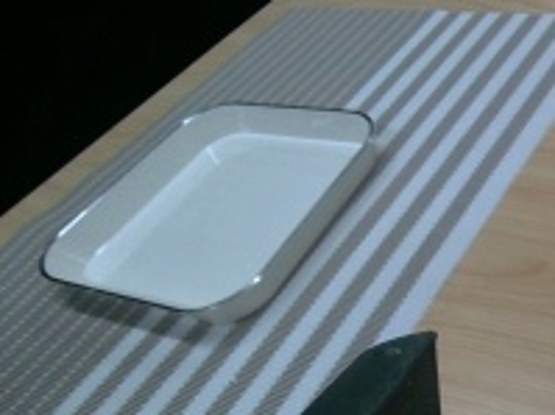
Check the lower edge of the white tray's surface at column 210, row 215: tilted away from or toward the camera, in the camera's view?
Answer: toward
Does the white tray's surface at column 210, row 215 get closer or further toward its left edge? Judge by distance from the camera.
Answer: further
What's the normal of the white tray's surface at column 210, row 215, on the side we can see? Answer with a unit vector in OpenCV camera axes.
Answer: [-0.49, -0.70, -0.52]
